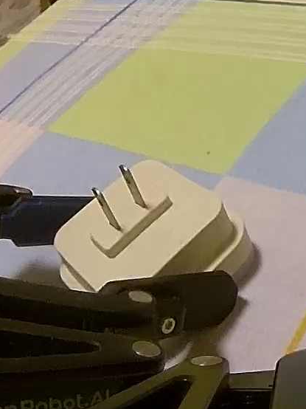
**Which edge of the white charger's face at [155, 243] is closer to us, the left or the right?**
right

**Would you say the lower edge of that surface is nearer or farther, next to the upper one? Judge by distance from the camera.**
nearer

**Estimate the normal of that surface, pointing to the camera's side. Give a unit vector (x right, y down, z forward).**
x=-0.37, y=-0.69, z=-0.62

